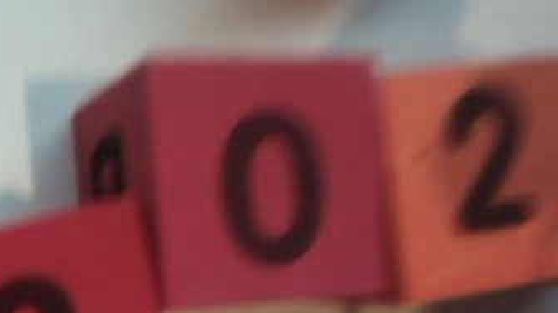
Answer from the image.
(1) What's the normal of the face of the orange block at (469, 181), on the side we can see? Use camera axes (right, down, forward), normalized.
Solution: x=0.52, y=-0.18, z=-0.84
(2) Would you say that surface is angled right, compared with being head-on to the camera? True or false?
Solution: true
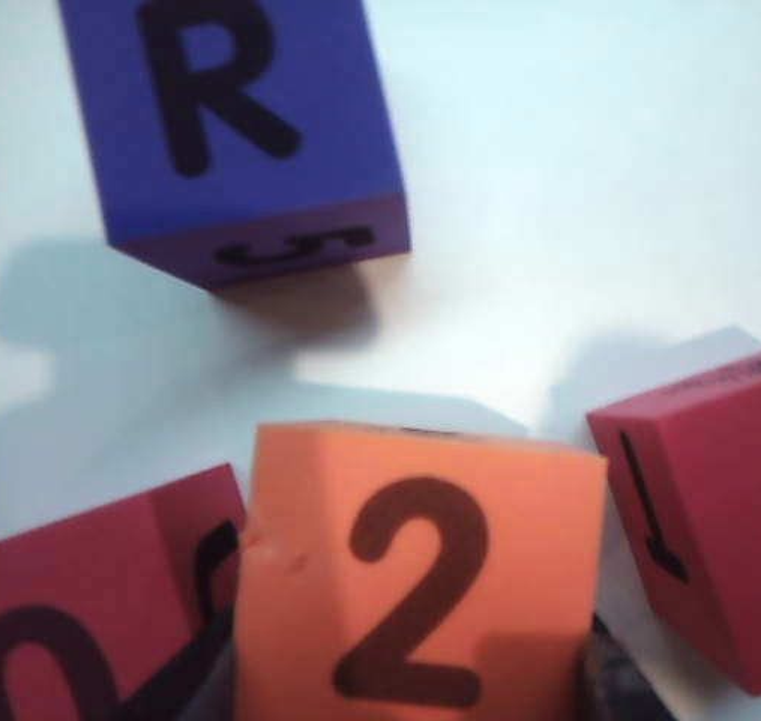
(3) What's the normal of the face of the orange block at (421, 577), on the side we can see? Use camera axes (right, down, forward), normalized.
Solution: x=-0.06, y=-0.09, z=-0.99
